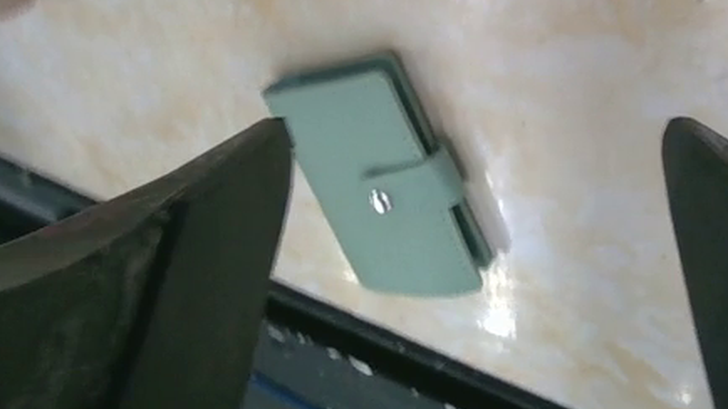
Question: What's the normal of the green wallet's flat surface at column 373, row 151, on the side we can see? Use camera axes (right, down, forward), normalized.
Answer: [-0.60, 0.55, -0.58]

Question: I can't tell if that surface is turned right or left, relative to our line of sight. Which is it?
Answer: Left.

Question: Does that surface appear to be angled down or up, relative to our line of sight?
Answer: Down.

